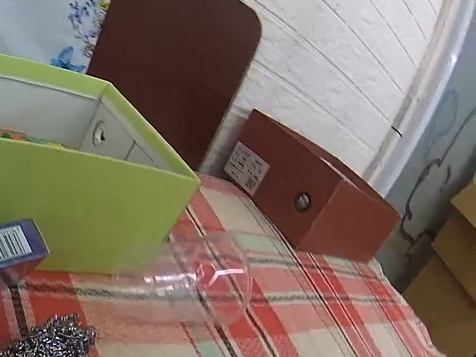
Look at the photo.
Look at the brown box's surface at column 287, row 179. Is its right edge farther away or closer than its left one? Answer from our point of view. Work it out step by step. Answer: Normal (right, down, forward): (-0.62, -0.17, -0.76)
Result: closer
